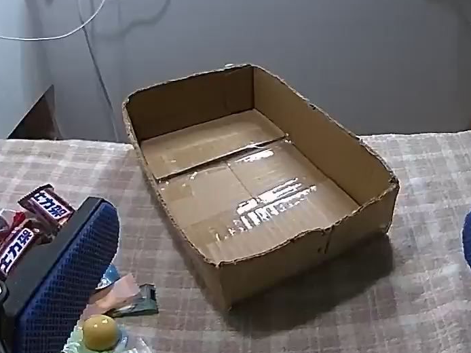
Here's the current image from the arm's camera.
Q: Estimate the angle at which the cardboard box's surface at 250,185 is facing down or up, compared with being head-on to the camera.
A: up by 47°
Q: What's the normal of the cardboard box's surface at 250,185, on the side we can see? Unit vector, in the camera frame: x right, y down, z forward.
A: x=-0.08, y=-0.74, z=-0.67
